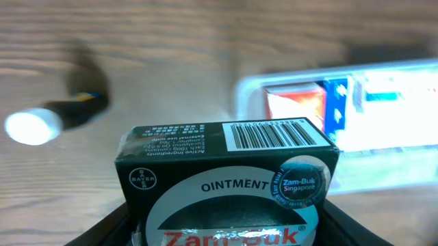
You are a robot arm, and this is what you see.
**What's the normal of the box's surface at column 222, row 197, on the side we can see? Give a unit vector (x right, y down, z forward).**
[0.04, 0.36, -0.93]

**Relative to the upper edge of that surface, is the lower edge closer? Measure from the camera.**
No

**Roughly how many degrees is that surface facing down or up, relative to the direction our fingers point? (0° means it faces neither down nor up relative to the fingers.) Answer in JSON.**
{"direction": "up", "degrees": 5}

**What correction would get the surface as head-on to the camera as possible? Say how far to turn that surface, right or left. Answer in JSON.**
{"turn": "left", "degrees": 4}

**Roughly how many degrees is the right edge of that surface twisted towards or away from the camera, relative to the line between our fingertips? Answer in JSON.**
{"direction": "away", "degrees": 3}

